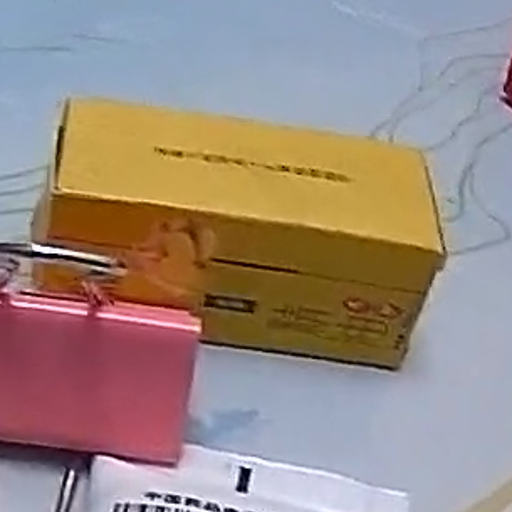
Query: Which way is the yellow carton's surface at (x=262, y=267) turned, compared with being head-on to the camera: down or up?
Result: Down
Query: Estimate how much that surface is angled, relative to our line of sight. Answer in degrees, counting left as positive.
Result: -4
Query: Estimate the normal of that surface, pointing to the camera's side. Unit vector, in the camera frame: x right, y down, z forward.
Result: [0.05, 0.62, -0.78]
